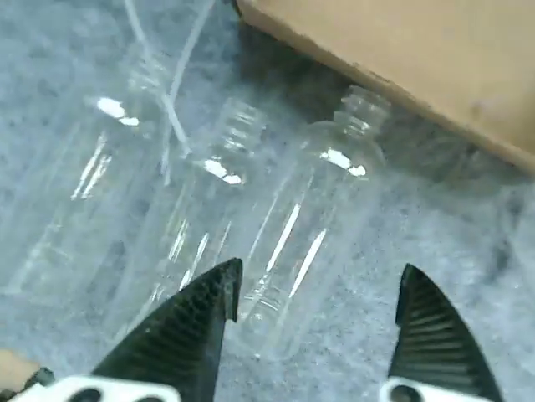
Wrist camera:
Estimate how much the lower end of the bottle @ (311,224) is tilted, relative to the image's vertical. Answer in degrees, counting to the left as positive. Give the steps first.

Ends: lower (251,358); upper (370,92)
Result: 24

